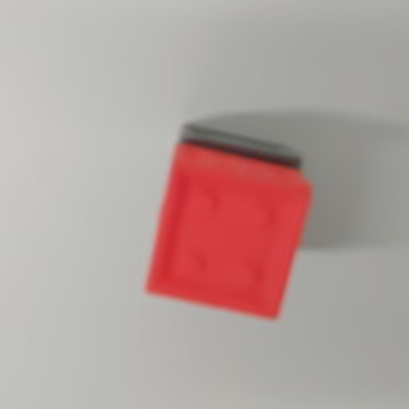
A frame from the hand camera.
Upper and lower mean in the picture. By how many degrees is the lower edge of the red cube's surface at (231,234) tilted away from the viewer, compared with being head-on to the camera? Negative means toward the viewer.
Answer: 10
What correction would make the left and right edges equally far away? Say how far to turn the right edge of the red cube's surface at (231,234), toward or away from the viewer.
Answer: Turn it 3° toward the viewer.
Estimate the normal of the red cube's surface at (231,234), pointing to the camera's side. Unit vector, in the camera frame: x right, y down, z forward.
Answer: [0.02, 0.14, -0.99]
